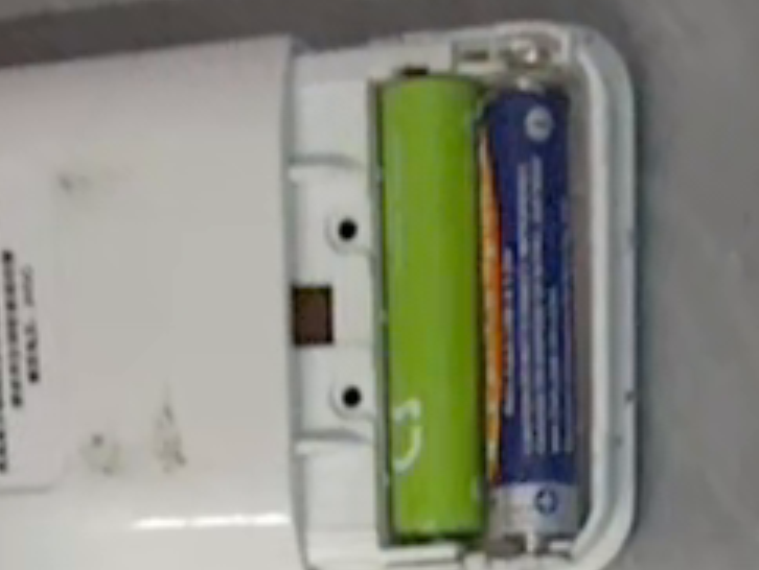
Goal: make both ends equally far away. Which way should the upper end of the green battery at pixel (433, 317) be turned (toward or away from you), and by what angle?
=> Turn it 11 degrees toward me
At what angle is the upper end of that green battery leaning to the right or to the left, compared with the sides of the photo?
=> 2 degrees left
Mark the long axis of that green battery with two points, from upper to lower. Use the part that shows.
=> (423, 75) and (443, 544)
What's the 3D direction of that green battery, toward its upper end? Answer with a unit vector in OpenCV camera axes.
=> (-0.05, -0.98, 0.20)
